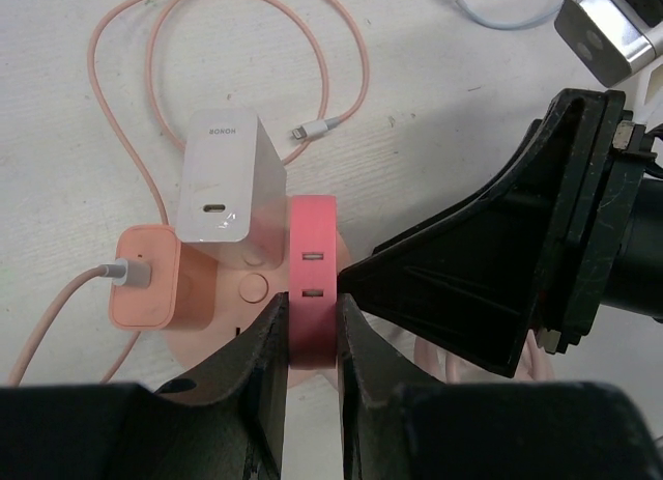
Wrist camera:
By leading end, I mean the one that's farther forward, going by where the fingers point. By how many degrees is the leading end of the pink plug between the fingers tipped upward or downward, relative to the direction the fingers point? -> 48° up
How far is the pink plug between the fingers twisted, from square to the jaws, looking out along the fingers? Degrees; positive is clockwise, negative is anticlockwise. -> 0
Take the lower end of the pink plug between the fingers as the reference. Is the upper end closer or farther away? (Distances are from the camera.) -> closer
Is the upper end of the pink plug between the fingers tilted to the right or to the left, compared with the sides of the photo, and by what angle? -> 0°
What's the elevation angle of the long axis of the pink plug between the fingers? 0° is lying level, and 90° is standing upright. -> 9°
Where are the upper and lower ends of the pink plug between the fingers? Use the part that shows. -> column 312, row 195 and column 313, row 369
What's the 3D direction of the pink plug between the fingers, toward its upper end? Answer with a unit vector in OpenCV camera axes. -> [0.00, -0.99, -0.12]
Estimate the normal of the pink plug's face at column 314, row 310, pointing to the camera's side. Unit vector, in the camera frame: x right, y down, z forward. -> [0.01, 0.16, -0.99]
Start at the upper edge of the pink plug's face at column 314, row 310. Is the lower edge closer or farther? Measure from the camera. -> farther
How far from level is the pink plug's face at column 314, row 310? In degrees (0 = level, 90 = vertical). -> 14°
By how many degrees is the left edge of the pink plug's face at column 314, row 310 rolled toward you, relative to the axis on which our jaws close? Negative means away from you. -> 0
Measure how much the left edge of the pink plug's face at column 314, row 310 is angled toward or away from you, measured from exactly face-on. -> 2° away
